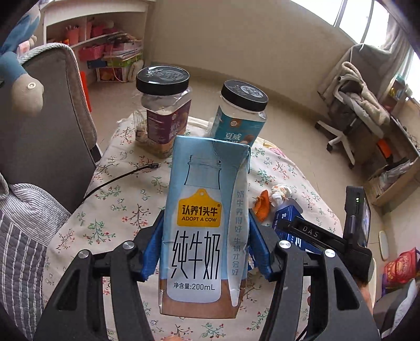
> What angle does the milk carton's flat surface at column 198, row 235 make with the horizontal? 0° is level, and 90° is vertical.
21 degrees
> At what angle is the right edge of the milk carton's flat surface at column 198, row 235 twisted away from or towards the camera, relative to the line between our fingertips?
9 degrees away
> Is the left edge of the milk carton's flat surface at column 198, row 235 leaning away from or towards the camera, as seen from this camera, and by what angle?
7 degrees towards
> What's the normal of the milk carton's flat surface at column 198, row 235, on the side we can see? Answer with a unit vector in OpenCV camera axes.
[0.19, -0.27, -0.94]
